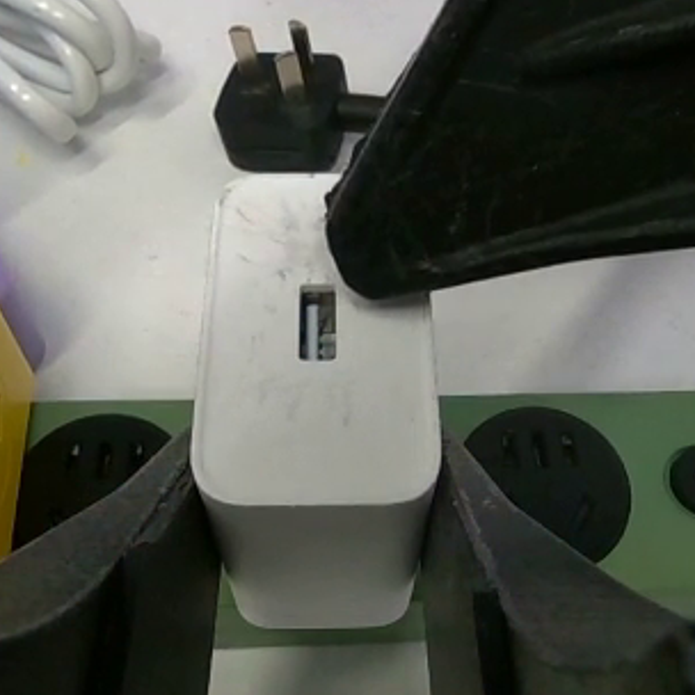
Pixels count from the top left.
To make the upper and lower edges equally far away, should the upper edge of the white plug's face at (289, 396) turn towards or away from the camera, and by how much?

turn it 30° towards the camera

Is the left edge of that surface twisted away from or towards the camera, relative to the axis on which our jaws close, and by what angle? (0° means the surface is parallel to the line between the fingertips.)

2° towards the camera

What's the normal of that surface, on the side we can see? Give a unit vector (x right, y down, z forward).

[0.03, -0.55, -0.84]

